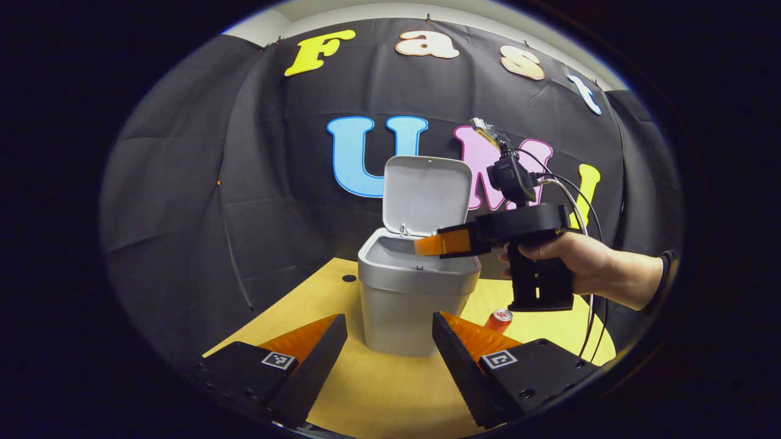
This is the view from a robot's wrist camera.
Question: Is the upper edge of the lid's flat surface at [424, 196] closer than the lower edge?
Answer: yes

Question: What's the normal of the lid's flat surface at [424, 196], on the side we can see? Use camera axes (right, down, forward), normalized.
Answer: [-0.16, 0.32, -0.94]

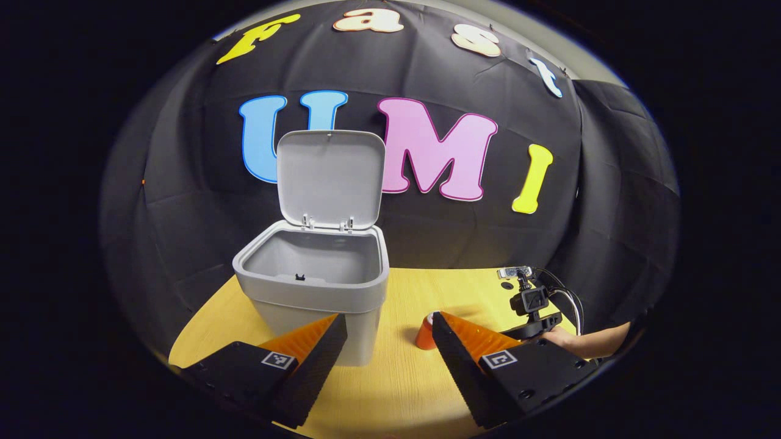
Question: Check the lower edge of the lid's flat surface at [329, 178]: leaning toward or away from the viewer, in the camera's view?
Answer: away from the viewer

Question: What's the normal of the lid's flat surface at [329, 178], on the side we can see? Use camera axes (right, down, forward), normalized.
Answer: [0.12, 0.40, -0.91]

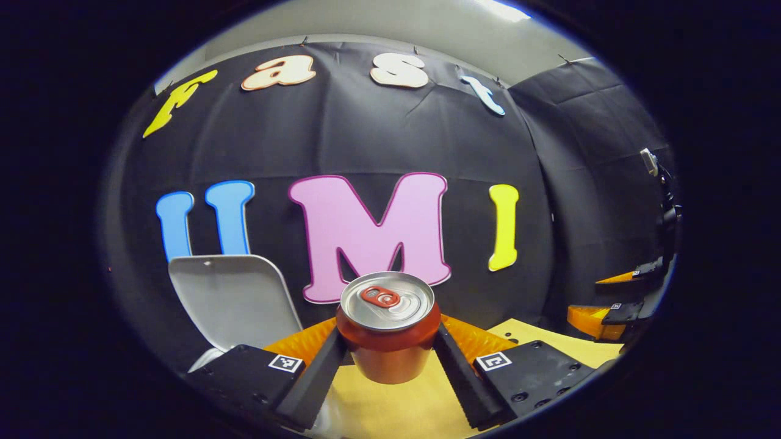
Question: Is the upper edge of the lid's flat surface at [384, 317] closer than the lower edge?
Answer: no

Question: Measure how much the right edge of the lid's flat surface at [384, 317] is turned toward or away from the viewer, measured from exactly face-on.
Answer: 3 deg toward the viewer

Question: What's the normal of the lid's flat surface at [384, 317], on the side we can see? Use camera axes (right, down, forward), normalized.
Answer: [-0.02, -0.86, -0.50]

